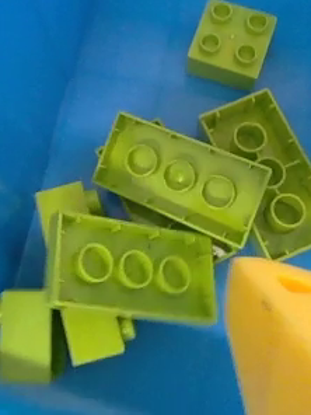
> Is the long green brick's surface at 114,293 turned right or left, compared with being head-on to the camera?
Right
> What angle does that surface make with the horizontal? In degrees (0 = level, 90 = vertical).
19 degrees
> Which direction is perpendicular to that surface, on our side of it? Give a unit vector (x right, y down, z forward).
x=0.32, y=-0.19, z=-0.93
